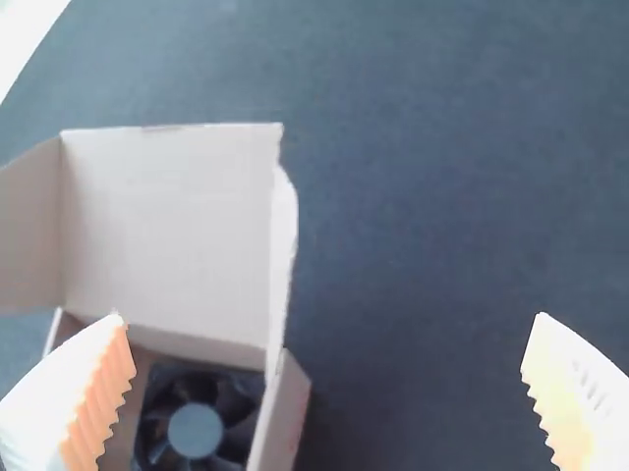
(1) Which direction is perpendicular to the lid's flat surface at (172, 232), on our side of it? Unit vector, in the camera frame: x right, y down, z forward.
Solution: (-0.24, 0.11, -0.96)
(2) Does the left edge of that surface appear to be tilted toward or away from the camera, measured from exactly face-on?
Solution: away
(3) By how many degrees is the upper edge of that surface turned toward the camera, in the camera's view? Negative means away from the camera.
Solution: 7
